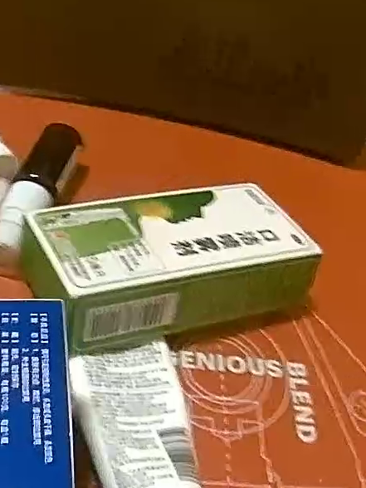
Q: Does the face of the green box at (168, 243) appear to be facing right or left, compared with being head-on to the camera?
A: right
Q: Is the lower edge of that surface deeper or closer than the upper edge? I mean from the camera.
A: closer
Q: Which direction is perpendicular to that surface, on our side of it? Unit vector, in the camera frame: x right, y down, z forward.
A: [0.18, -0.80, -0.57]
